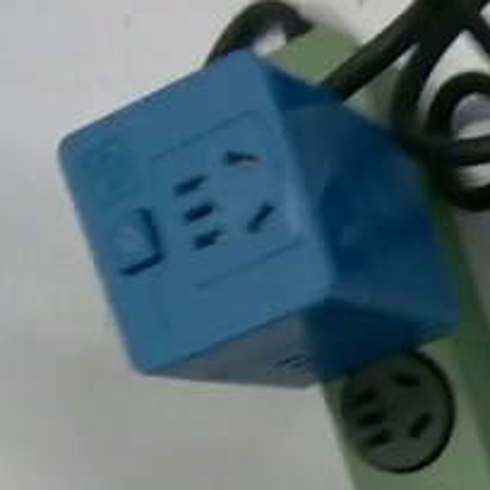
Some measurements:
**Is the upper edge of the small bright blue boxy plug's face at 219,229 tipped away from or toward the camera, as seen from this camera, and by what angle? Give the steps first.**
Normal (right, down, forward): [-0.62, -0.14, -0.77]
Result: away by 11°

